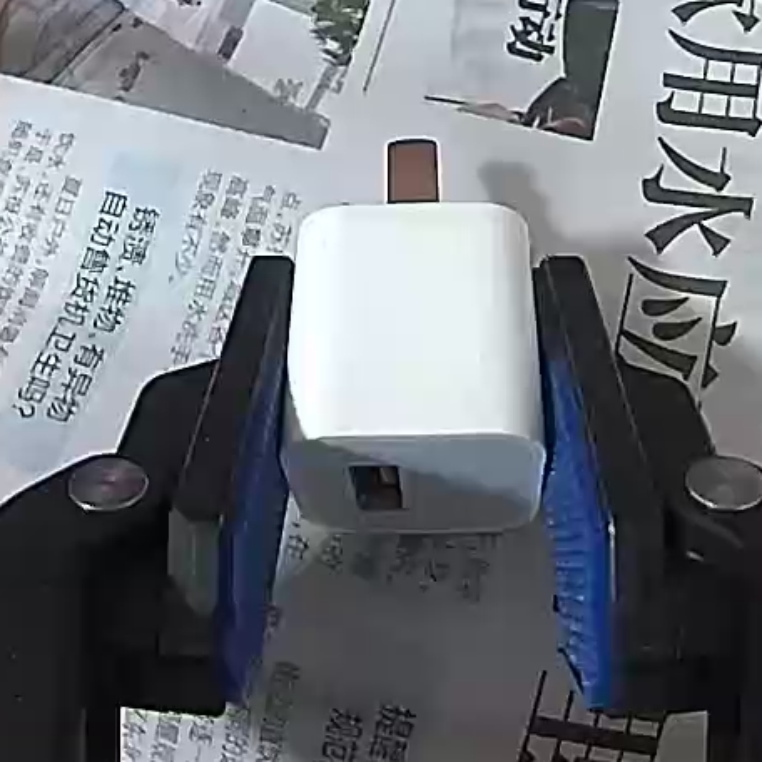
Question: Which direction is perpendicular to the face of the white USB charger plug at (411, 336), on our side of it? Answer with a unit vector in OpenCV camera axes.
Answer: (-0.12, -0.39, -0.91)

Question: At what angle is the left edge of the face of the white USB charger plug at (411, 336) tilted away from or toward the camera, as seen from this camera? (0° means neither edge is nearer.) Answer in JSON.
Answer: {"direction": "away", "degrees": 6}

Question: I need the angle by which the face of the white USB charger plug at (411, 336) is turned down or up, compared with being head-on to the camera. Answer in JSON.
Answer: {"direction": "up", "degrees": 26}

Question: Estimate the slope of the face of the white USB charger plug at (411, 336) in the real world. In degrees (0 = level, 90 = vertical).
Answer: 10 degrees

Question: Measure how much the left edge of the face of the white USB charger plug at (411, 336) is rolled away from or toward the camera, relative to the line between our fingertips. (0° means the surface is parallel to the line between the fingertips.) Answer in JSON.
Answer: {"direction": "away", "degrees": 6}

